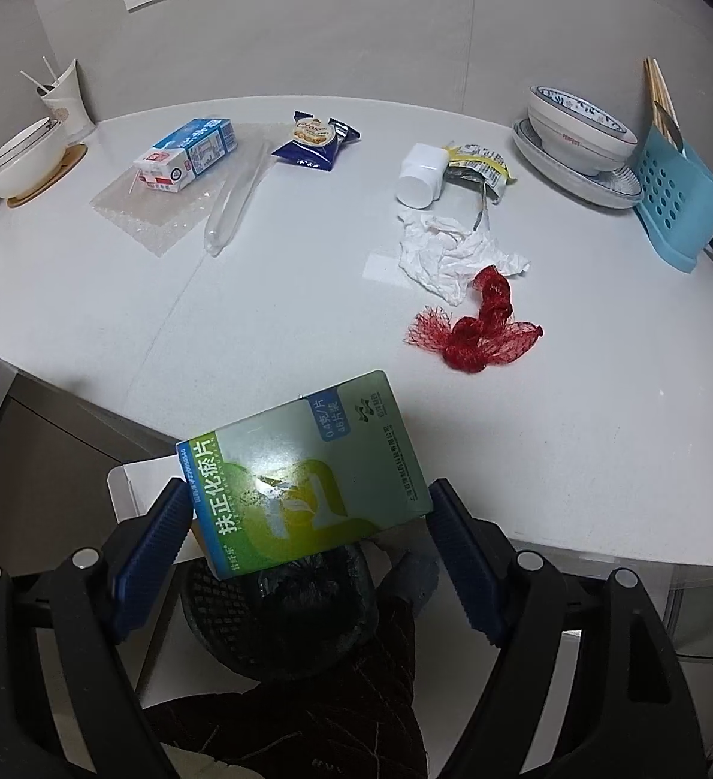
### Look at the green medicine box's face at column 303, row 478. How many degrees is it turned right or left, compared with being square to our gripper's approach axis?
6° left.

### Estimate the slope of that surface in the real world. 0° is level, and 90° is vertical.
11°.

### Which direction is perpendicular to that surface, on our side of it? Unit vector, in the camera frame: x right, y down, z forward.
x=0.03, y=-0.24, z=-0.97

